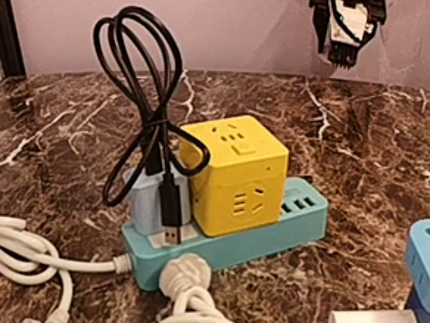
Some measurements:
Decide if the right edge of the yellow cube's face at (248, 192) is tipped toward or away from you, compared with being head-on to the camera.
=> Away.
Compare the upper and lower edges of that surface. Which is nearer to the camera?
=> Upper.
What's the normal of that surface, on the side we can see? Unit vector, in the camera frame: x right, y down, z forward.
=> (0.41, 0.49, -0.77)
